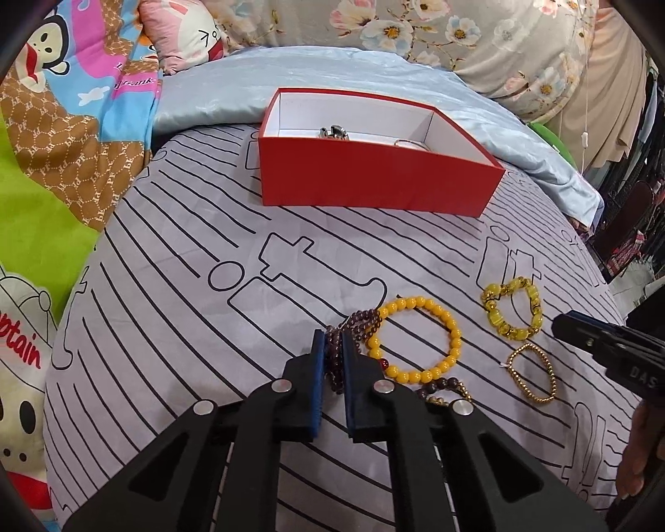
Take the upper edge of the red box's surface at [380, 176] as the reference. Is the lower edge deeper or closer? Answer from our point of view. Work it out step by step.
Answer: Normal (right, down, forward): [0.08, 0.81, -0.58]
Result: deeper
